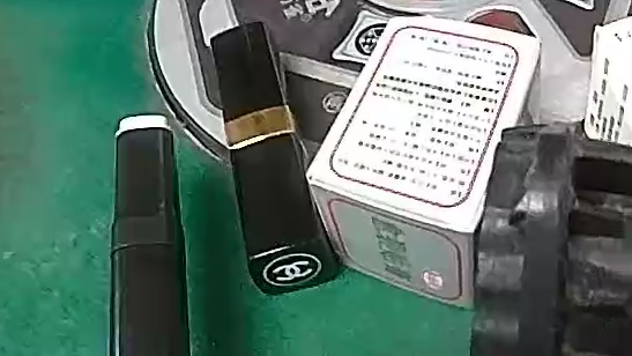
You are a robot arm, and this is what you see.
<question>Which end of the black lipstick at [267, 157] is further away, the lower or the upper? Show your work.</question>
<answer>Ends: lower [290, 292]; upper [241, 23]
Axis, upper to lower (right, down, forward): (0.17, 0.78, -0.60)
Result: The upper end</answer>
